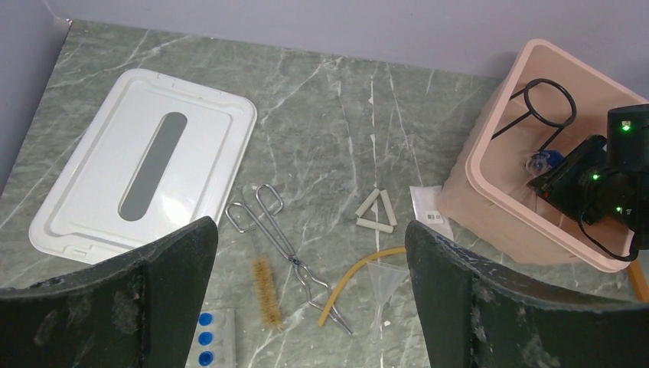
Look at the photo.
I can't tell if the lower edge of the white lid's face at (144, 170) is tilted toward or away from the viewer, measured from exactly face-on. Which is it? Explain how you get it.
Normal (right, down, forward): [0.17, -0.36, -0.92]
Result: Toward the viewer.
